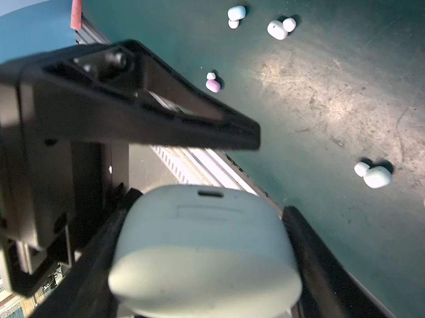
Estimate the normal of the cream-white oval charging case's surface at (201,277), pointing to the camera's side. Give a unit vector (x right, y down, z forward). (0.07, 0.58, -0.81)
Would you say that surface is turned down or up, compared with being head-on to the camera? down
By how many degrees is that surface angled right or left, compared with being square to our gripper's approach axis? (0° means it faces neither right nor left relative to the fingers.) right by 1 deg
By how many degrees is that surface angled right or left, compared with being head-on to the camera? right by 2 deg
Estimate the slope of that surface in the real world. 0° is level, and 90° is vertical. 46 deg
